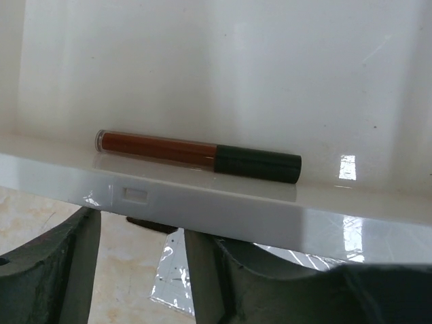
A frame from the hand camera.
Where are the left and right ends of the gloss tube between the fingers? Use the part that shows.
[95, 138] and [300, 172]
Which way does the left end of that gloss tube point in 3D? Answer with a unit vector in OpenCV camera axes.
x=-0.98, y=-0.17, z=0.09
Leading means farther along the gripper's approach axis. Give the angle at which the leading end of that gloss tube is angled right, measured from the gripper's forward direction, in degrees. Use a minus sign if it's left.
-71
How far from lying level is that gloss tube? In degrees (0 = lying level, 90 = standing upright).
1 degree
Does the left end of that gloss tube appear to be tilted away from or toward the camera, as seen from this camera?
away
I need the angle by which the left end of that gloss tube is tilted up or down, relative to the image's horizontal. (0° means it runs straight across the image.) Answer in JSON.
{"direction": "up", "degrees": 9}
